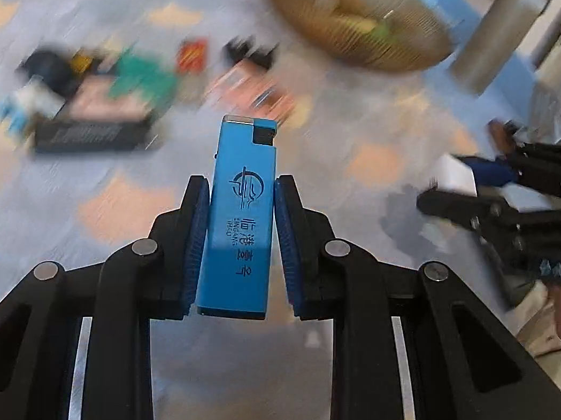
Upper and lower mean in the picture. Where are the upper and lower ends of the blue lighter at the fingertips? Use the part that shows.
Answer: (247, 116) and (231, 317)
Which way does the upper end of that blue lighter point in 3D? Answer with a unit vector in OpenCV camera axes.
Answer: x=0.01, y=-0.94, z=0.34
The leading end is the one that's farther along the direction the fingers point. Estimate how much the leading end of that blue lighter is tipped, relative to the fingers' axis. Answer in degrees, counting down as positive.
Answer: -36
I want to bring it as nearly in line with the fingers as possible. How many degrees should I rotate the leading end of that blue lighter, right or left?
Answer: Turn it 5 deg left.
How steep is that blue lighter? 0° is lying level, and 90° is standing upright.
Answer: 7 deg.
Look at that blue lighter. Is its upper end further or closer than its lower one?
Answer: Further.
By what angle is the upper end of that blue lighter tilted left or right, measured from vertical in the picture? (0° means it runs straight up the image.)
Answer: 4 deg right.
